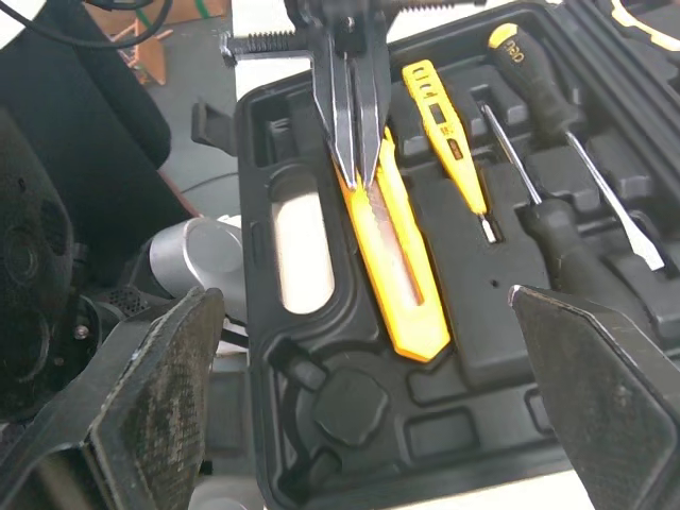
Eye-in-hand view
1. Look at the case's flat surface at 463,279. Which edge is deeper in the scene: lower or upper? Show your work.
Normal (right, down, forward): x=-0.23, y=-0.46, z=-0.86
Result: Upper
